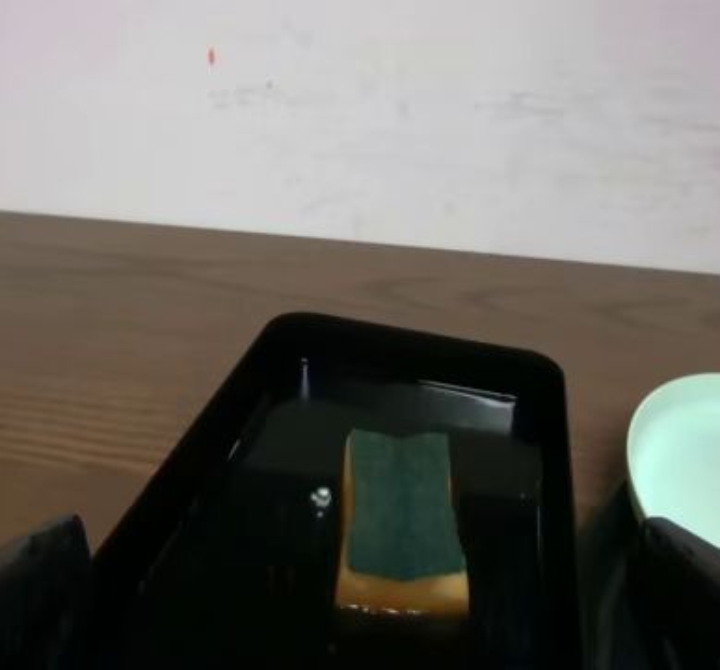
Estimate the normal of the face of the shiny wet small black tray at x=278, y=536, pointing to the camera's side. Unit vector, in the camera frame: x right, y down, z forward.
(0.06, -0.85, -0.53)
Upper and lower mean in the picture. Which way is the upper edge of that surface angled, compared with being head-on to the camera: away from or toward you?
away from me
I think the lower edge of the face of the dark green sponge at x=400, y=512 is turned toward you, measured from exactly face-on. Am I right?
yes
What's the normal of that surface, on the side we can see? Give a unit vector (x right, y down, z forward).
(0.05, -0.83, -0.56)
